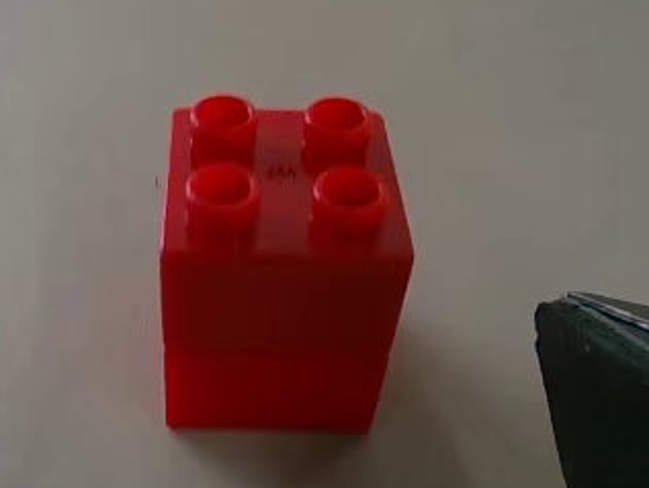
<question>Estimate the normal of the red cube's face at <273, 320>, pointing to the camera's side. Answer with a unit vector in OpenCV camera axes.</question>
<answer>[0.07, 0.65, -0.76]</answer>
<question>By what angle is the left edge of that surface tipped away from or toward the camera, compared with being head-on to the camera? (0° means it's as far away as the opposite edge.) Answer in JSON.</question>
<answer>{"direction": "toward", "degrees": 2}</answer>
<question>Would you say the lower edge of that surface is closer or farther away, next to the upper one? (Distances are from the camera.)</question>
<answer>farther away</answer>
